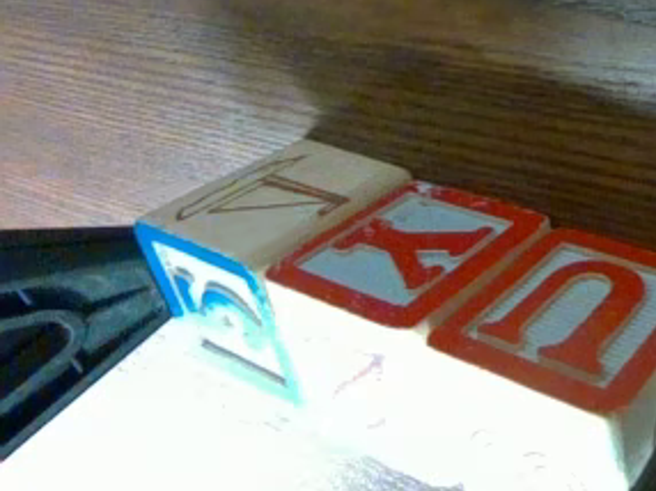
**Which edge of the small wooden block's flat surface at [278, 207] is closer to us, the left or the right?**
right

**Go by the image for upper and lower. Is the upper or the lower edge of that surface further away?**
upper

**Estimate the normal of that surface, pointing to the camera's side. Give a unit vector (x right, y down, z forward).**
(-0.26, -0.81, -0.53)

